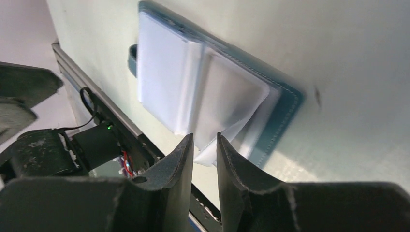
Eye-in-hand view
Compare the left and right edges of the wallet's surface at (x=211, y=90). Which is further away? left
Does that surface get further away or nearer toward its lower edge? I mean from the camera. further away
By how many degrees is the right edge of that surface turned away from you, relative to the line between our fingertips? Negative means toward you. -40
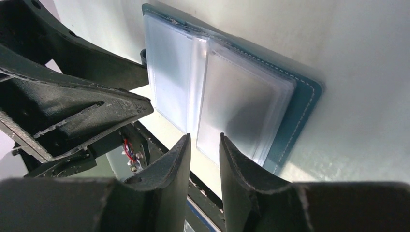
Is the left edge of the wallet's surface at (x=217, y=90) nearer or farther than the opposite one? farther
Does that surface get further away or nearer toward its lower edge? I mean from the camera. further away
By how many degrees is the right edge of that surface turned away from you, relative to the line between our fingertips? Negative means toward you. -46
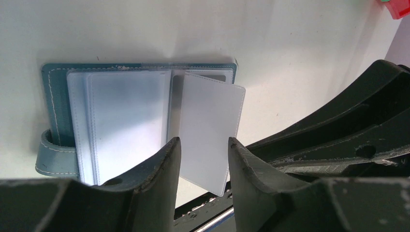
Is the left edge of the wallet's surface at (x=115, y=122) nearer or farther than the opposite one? nearer
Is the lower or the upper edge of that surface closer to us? upper
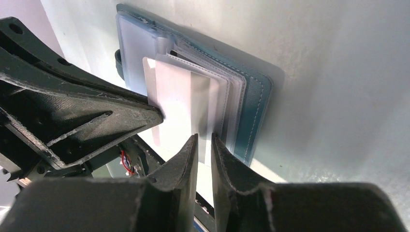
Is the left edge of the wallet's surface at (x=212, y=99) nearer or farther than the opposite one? farther
